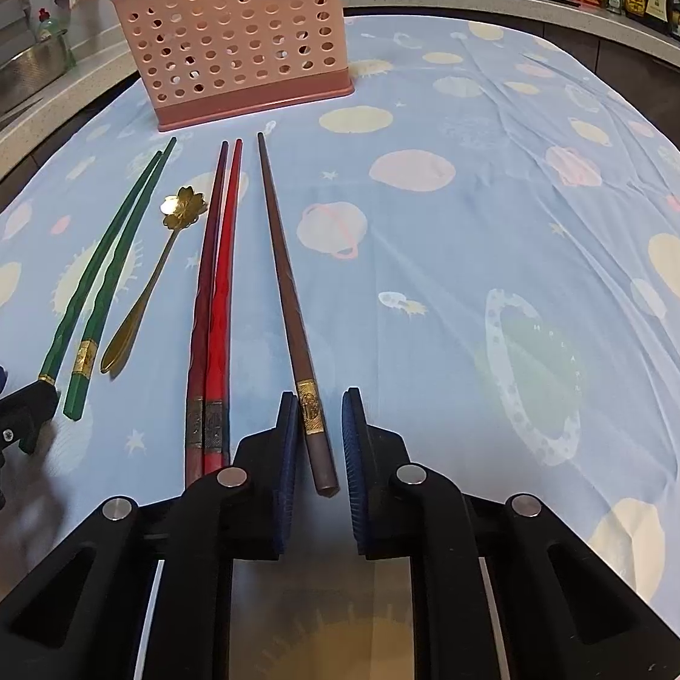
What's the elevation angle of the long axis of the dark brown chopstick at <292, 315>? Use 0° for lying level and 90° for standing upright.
0 degrees
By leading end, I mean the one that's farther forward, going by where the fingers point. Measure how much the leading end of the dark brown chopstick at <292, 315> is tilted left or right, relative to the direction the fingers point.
Left by 14 degrees
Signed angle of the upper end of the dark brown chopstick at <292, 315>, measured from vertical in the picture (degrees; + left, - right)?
11
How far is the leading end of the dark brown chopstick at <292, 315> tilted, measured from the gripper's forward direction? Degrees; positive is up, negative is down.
37
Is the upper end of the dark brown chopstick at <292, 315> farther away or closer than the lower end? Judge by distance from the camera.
Farther away
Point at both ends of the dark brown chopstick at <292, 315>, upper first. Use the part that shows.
<259, 132> and <329, 496>
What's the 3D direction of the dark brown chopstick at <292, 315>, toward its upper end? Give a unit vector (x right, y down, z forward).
[-0.22, -0.82, 0.53]
